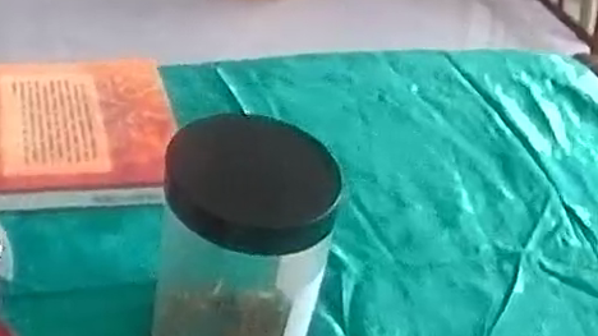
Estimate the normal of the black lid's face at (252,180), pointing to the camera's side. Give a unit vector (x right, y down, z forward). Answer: x=0.17, y=-0.81, z=-0.57
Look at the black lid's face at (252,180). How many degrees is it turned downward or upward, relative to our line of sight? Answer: 54 degrees up
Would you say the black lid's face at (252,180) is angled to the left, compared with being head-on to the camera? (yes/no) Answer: No
